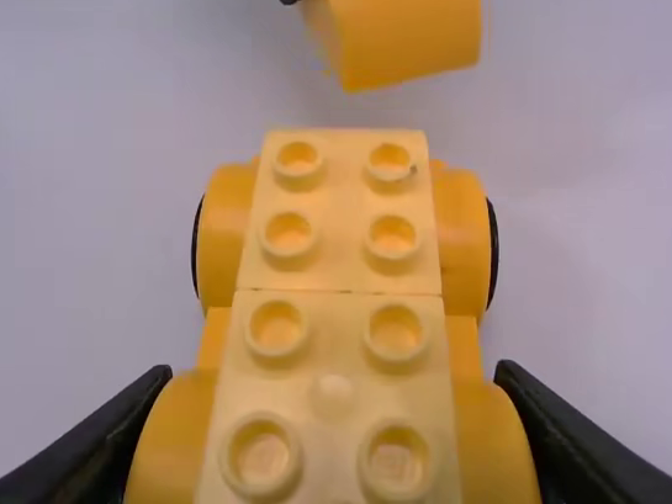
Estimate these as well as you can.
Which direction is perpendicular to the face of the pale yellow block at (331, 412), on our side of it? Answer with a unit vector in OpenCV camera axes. [-0.05, -0.53, -0.85]
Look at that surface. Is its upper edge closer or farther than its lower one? farther
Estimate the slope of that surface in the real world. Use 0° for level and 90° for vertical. 2°
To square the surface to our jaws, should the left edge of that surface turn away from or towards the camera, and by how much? turn it towards the camera by 2°
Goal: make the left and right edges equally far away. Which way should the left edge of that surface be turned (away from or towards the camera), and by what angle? turn it towards the camera by 3°
